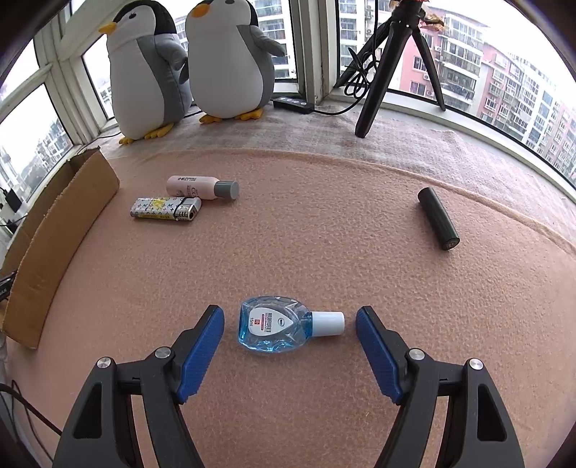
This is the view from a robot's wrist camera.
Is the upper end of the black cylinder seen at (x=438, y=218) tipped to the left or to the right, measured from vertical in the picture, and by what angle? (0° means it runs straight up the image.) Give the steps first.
Ends: upper (x=422, y=189); lower (x=451, y=249)
Result: 26 degrees to the left
